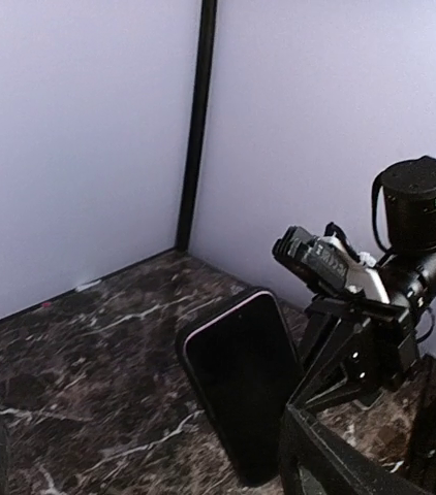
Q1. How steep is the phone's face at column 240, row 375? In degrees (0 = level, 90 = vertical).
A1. 62°.

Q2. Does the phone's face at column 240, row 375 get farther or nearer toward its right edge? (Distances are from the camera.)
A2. Farther.

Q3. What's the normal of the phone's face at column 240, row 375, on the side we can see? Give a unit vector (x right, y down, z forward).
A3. x=0.35, y=-0.02, z=-0.94

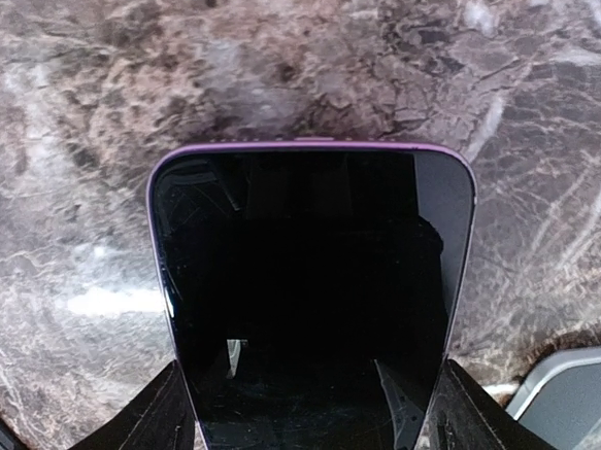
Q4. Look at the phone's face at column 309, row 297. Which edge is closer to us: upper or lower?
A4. Upper.

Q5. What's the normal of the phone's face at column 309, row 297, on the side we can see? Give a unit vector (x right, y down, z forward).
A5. x=0.02, y=0.32, z=-0.95

